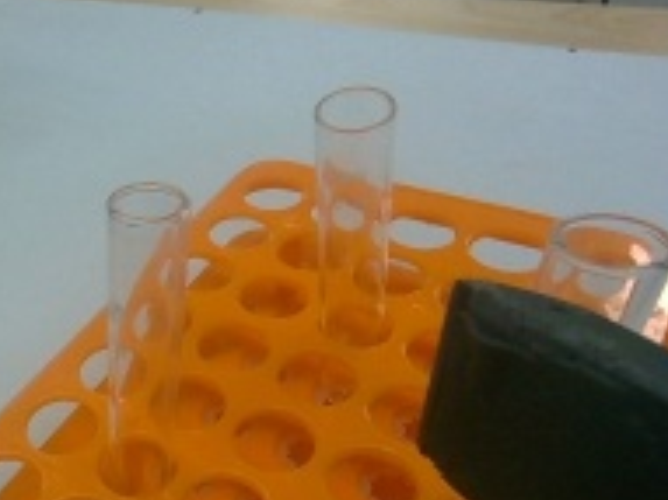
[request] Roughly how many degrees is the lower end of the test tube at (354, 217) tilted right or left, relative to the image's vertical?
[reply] 1 degree left
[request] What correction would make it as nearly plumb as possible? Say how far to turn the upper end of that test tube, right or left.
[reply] turn it 4 degrees right
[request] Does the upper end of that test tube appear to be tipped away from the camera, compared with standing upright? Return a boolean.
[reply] false
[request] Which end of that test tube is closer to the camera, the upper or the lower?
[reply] the upper end
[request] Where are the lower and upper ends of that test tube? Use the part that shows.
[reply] (351, 343) and (357, 87)
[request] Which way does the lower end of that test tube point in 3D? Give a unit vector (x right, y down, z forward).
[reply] (0.01, 0.67, 0.74)
